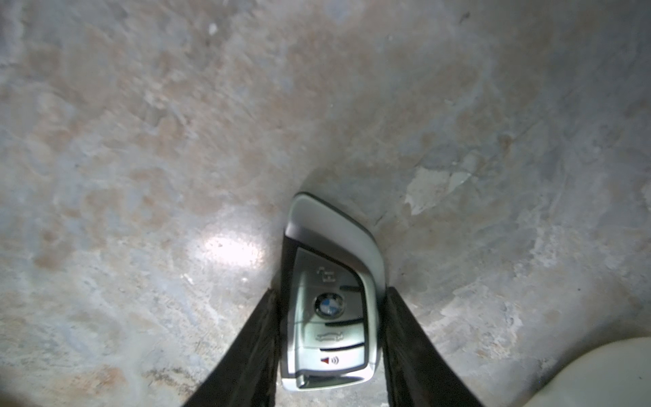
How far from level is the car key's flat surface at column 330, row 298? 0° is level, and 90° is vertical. 11°
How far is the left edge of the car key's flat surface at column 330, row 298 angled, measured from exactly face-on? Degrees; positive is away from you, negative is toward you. -6
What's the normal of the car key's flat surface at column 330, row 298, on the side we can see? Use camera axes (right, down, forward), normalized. x=0.07, y=0.07, z=-1.00
